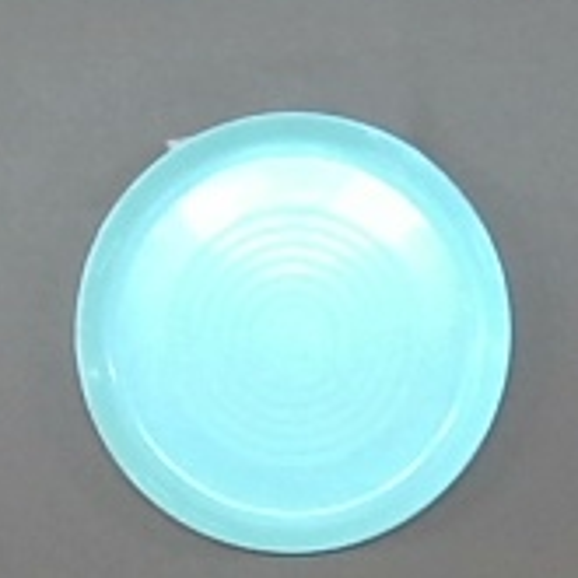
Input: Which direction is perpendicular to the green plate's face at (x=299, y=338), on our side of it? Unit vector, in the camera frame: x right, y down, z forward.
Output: x=0.00, y=-0.07, z=-1.00
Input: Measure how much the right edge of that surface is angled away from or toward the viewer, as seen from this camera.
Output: 0 deg
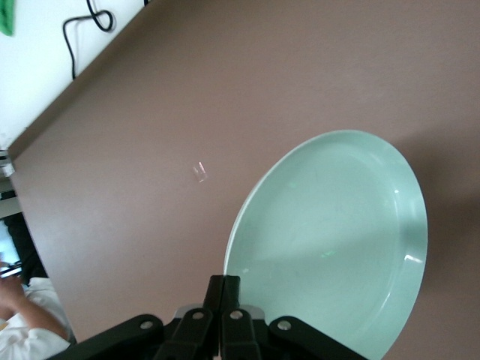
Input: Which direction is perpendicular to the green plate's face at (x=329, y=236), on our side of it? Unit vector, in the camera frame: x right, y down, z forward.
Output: x=0.34, y=0.14, z=-0.93
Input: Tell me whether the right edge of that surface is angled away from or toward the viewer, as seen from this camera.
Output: Away
